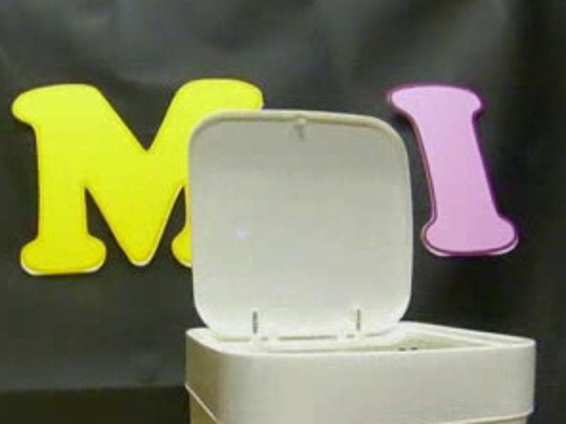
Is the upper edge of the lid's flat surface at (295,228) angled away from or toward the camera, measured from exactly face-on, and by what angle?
Away by 1 degree

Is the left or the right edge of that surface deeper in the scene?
Right

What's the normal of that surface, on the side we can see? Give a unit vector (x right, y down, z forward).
x=0.23, y=-0.04, z=-0.97

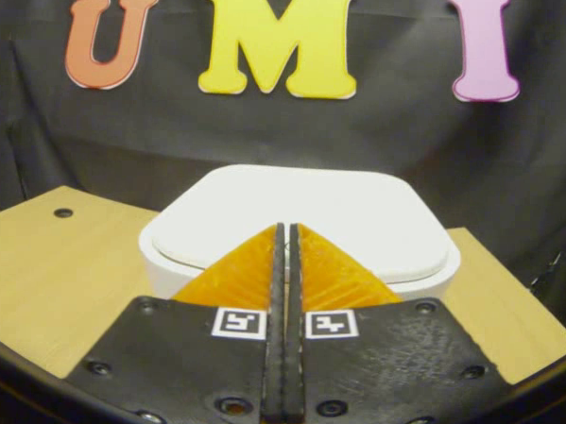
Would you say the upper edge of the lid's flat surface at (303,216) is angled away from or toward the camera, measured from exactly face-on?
Away

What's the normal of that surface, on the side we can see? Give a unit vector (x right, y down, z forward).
x=0.04, y=-0.87, z=-0.49

